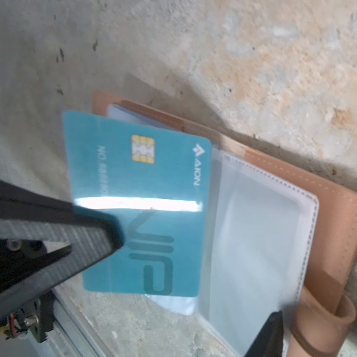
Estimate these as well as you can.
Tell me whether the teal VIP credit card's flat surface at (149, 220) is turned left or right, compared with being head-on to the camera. Left.
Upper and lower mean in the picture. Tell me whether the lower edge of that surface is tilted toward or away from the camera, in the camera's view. Away from the camera.
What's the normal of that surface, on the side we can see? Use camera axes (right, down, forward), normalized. (-0.46, 0.33, -0.83)
